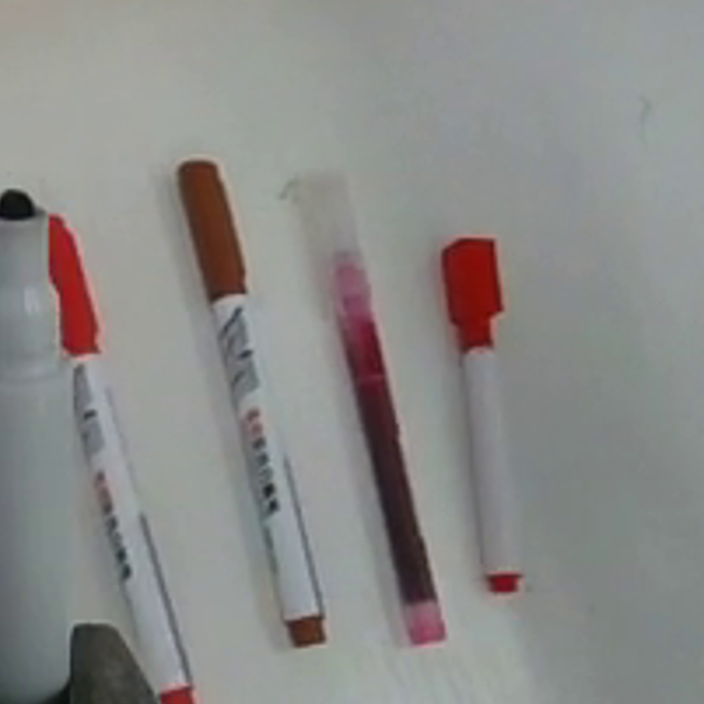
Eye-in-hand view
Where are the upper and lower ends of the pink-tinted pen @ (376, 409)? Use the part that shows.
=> (323, 174) and (428, 644)
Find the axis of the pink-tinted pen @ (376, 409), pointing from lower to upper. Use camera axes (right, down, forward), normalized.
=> [-0.21, -0.93, 0.29]
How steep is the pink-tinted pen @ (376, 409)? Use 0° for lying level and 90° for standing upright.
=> 1°
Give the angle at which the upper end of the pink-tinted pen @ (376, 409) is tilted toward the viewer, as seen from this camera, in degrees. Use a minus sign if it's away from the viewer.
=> -15
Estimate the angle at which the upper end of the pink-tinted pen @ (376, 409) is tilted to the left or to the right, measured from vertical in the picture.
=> left by 13°
